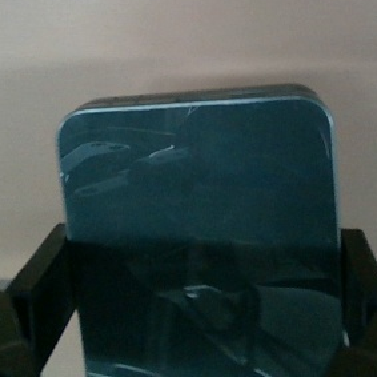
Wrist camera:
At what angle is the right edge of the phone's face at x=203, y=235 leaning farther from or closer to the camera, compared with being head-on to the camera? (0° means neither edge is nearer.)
Closer by 8 deg
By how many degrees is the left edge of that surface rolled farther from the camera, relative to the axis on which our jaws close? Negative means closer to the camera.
3
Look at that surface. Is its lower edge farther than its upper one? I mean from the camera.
Yes
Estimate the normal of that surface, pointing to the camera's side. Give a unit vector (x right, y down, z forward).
[-0.15, 0.33, -0.93]
